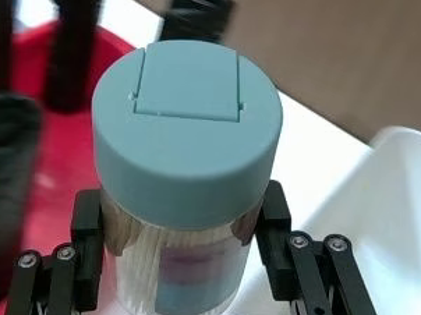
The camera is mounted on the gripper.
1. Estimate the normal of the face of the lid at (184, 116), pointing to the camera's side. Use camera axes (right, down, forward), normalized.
[0.09, -0.58, -0.81]
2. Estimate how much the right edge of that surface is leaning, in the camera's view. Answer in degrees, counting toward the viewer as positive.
-4
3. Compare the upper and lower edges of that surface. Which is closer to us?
Lower.
